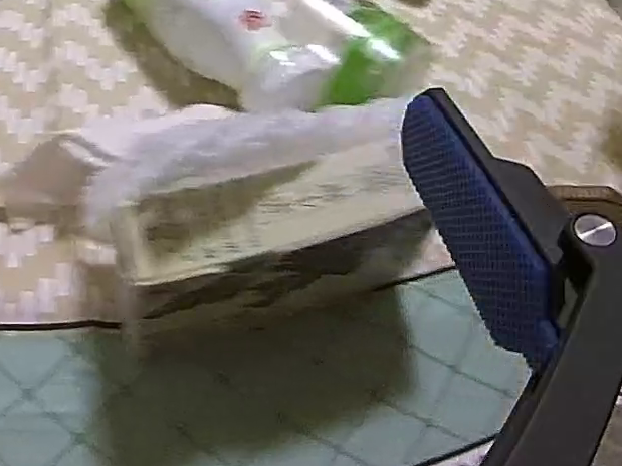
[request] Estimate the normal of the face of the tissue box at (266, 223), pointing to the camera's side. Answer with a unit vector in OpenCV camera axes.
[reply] (0.28, -0.35, -0.89)
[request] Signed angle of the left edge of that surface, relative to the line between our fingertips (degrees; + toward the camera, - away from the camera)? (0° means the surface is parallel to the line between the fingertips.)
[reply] 4
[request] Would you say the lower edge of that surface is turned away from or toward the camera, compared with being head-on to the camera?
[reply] Toward
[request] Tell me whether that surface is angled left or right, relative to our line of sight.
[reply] Right
